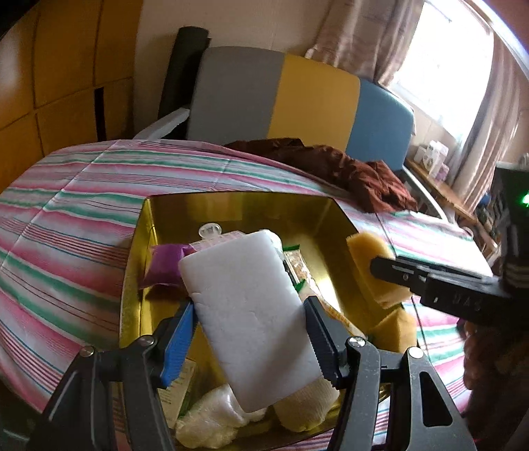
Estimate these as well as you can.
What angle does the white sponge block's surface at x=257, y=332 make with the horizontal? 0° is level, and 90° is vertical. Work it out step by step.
Normal (right, down, forward): [0.20, -0.46, -0.87]
Up: [0.21, -0.73, -0.65]
Result: 20 degrees
